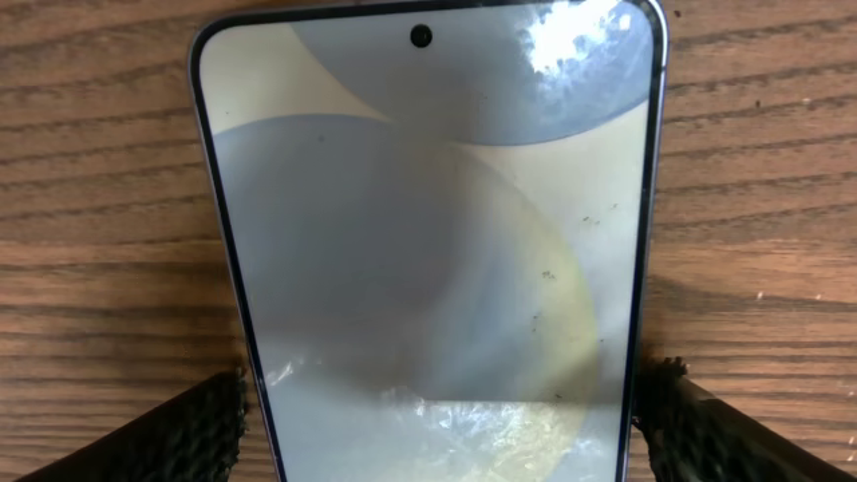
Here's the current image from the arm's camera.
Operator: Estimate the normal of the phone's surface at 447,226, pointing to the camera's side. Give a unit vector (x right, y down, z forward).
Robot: (-0.04, 0.31, -0.95)
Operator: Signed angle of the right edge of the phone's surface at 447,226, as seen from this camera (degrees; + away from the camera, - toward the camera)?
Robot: 0
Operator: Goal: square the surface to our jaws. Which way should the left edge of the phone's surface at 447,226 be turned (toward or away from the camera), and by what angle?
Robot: Turn it 2° toward the camera.
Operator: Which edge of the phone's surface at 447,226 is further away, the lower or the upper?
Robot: Lower.
